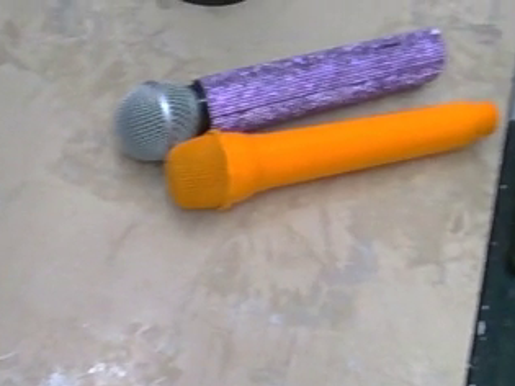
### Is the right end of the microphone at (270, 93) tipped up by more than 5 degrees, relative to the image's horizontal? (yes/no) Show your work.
Ends: right (445, 50); left (116, 131)
Result: yes

